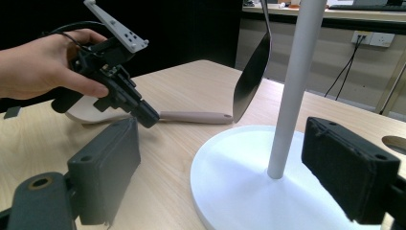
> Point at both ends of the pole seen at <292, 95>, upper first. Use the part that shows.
<314, 0> and <272, 178>
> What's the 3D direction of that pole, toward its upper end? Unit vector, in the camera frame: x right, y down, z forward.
[0.00, -0.87, -0.50]
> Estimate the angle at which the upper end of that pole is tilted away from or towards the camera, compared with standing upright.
0°
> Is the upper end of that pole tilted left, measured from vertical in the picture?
no
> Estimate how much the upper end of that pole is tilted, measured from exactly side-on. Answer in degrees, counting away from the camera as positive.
-26
